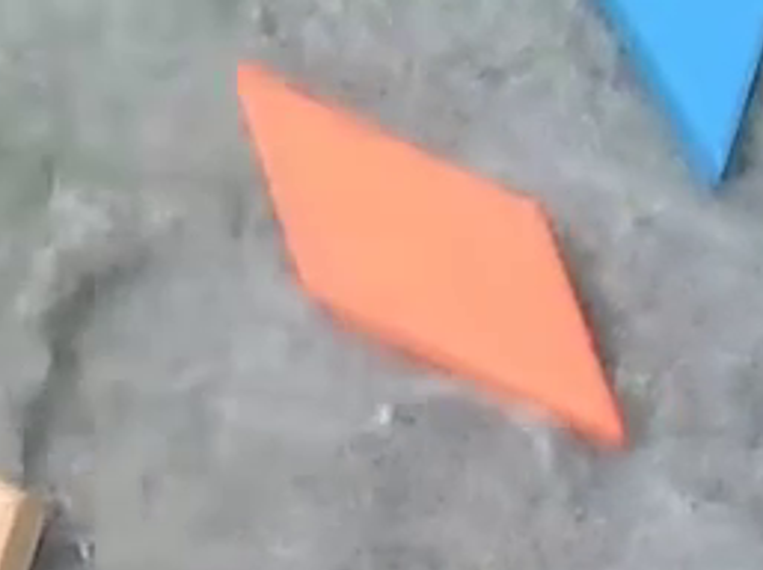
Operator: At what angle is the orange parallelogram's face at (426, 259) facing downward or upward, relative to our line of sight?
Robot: Upward by 25 degrees
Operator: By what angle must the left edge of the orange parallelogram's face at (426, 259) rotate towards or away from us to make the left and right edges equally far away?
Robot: Turn it towards us by 4 degrees
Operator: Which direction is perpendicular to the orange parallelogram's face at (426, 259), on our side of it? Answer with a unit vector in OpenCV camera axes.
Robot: x=-0.10, y=-0.41, z=-0.91
